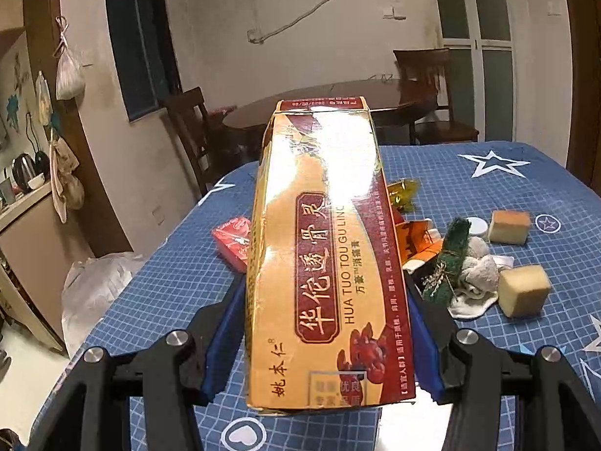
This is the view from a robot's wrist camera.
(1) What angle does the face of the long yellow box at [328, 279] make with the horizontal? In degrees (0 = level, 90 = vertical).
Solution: 27 degrees
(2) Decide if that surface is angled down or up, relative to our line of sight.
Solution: Up
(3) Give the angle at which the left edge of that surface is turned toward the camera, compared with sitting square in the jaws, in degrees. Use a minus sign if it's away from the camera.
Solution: 3
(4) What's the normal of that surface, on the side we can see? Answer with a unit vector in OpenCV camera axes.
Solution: [0.00, -0.56, -0.83]
